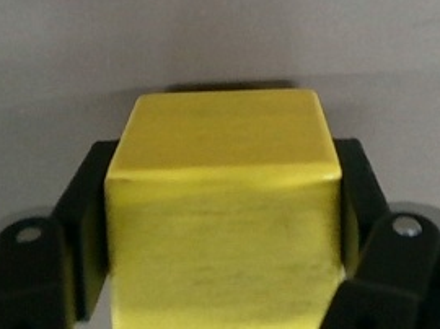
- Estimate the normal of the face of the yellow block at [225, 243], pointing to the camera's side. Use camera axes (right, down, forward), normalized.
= [-0.02, 0.41, -0.91]
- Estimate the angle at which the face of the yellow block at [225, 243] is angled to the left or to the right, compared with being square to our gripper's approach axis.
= 3° right
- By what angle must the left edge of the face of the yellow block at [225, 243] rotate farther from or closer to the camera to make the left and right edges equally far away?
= Turn it 1° closer to the camera
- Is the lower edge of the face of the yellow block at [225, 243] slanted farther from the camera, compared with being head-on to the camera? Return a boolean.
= True
